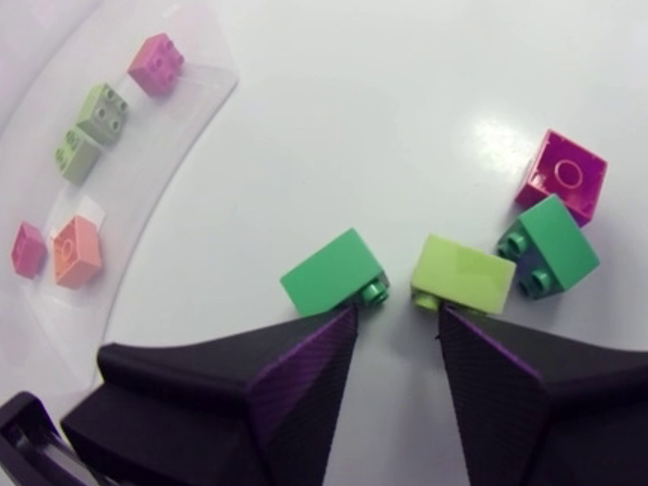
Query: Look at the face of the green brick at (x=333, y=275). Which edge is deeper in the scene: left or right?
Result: The left edge.
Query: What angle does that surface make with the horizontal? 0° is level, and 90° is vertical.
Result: 4 deg.
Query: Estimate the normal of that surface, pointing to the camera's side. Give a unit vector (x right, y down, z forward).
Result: x=-0.23, y=-0.20, z=-0.95
